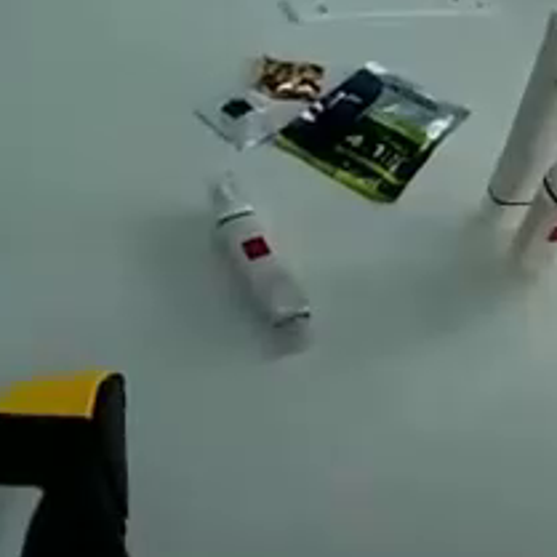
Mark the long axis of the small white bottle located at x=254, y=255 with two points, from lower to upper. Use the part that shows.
x=297, y=330 and x=215, y=179
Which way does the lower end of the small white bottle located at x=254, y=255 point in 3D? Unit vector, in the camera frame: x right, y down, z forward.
x=0.44, y=0.75, z=-0.49
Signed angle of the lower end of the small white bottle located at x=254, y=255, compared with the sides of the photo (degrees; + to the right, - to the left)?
29
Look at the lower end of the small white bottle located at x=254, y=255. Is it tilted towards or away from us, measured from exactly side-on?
towards us
